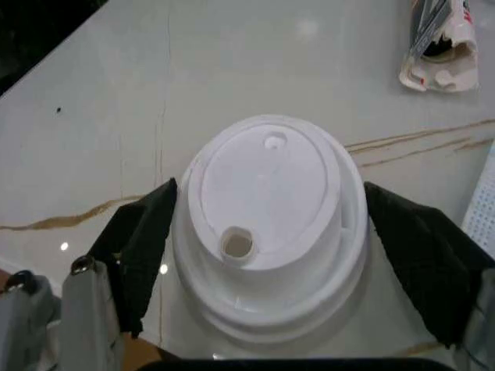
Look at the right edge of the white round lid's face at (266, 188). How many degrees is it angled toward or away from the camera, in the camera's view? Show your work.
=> Normal (right, down, forward): x=-0.15, y=-0.62, z=-0.77
Result: Toward by 7 deg.
